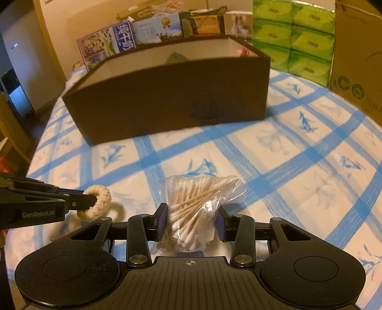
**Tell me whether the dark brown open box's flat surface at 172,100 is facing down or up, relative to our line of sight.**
down

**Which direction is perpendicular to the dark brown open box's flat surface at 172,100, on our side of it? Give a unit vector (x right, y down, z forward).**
x=0.06, y=0.71, z=-0.71

